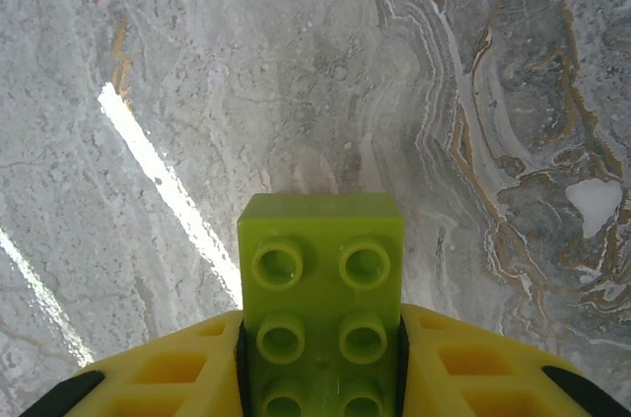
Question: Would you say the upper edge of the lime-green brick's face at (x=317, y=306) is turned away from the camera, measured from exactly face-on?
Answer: No

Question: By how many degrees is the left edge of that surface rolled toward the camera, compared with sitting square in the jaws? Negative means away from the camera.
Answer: 0

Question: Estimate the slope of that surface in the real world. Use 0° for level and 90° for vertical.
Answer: 4 degrees

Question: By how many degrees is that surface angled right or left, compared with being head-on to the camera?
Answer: 0 degrees

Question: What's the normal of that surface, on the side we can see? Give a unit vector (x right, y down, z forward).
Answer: x=-0.01, y=0.24, z=-0.97

